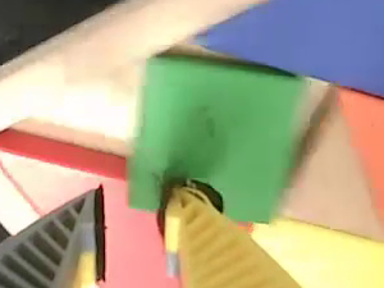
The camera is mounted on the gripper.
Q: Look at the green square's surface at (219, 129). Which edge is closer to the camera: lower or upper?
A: the upper edge
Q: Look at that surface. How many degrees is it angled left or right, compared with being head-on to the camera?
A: 8 degrees right
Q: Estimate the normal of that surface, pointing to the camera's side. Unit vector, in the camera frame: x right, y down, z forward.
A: (0.08, 0.56, -0.82)
